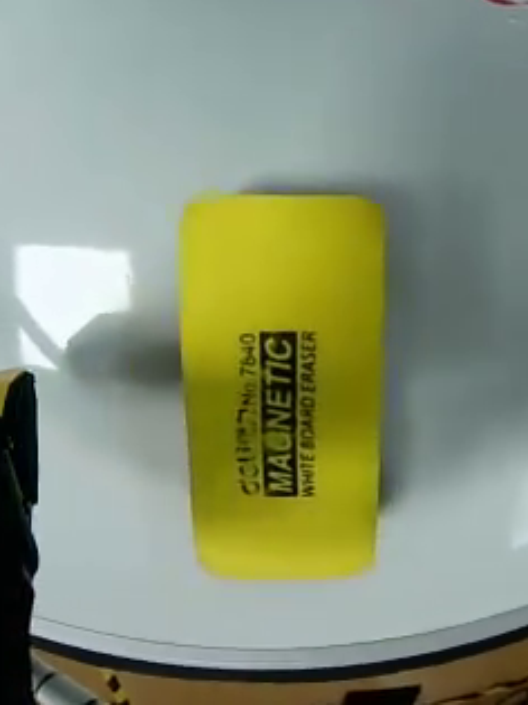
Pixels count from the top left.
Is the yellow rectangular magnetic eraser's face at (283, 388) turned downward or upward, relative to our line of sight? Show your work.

Normal (right, down, forward): (-0.02, 0.24, -0.97)
Result: down

